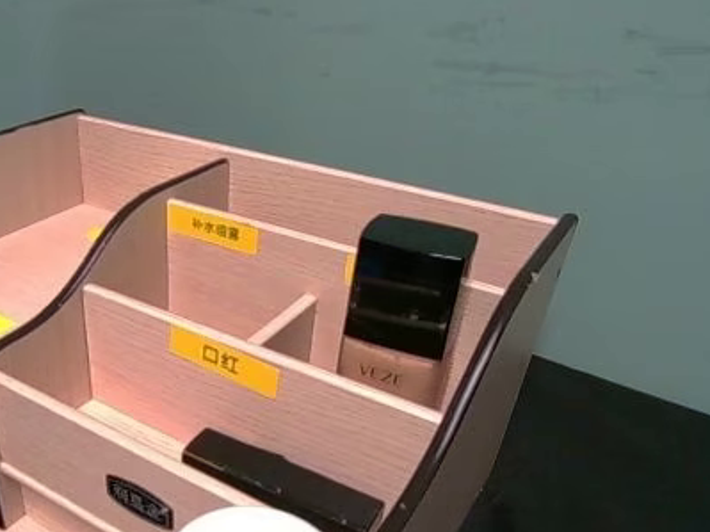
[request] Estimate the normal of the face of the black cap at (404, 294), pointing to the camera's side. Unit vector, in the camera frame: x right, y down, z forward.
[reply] [-0.24, 0.39, -0.89]
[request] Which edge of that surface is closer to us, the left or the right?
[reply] The right edge.
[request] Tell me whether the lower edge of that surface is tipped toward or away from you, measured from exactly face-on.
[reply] Away from me.
